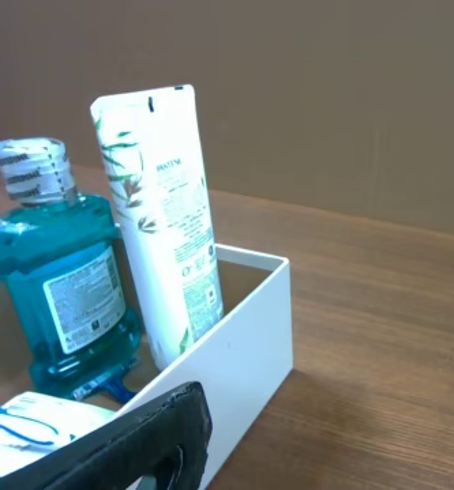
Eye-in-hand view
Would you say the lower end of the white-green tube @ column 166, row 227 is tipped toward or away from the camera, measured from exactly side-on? away
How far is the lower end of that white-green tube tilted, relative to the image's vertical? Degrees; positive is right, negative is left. 11
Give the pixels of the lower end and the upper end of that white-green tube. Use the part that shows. column 192, row 360 and column 138, row 85
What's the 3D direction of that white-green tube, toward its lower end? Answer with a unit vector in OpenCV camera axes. x=0.12, y=0.92, z=0.37
